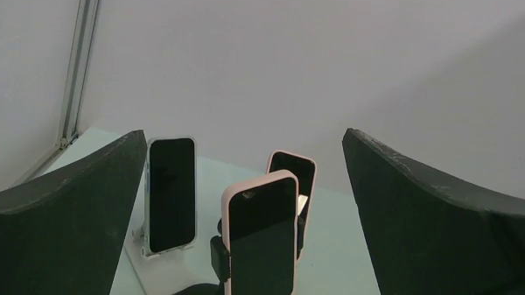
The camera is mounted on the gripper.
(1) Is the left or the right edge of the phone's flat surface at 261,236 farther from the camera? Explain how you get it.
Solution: Normal (right, down, forward): (0.49, 0.38, -0.79)
Result: the right edge
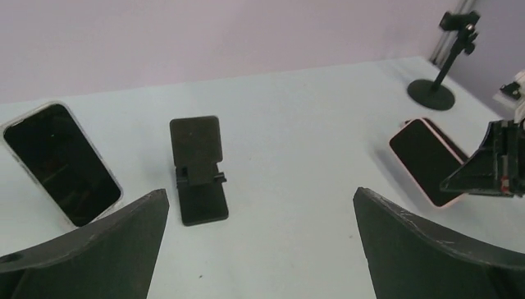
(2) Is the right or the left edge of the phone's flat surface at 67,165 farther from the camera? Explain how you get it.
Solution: Normal (right, down, forward): (0.75, 0.08, -0.66)
Result: the right edge
